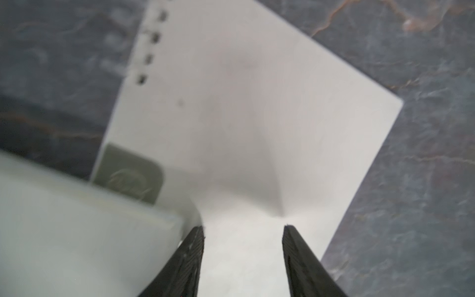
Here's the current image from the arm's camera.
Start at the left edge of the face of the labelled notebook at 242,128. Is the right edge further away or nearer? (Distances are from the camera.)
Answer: further away
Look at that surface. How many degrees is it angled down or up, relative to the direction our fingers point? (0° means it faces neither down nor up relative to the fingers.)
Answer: 16° up
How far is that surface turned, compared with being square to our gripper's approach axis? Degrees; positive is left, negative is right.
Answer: -9
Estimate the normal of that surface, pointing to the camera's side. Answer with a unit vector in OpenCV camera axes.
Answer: (0.13, 0.21, -0.97)
